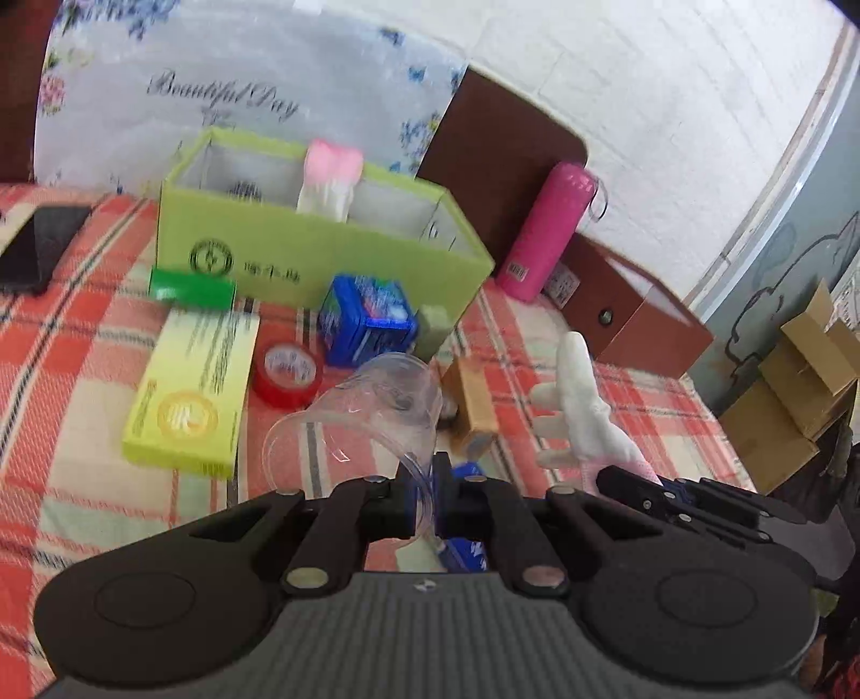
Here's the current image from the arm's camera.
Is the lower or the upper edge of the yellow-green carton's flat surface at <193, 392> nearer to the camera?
Lower.
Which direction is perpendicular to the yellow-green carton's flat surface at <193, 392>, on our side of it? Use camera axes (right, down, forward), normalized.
[0.42, -0.69, -0.59]
